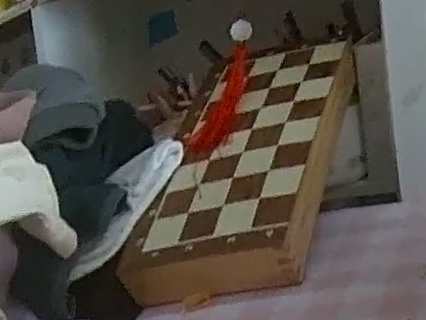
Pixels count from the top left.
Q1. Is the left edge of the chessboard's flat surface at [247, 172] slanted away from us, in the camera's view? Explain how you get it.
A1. Normal (right, down, forward): [-0.38, -0.75, -0.55]
Result: Yep

